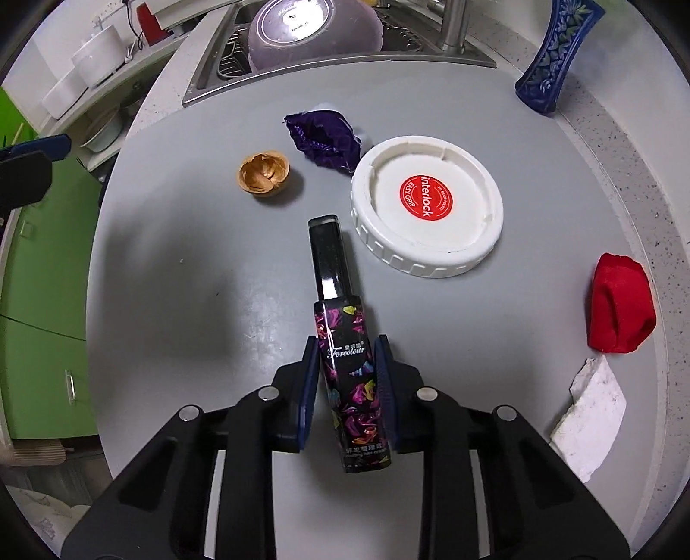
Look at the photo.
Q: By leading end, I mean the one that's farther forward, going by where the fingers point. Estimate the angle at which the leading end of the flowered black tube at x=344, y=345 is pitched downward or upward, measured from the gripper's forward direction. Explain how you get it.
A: Ends: upper x=323, y=216; lower x=366, y=472
Axis, lower to upper (right, down, forward): x=-0.16, y=-0.92, z=0.34
Fingers: x=0.00, y=-0.26, z=0.97
Result: up by 54°
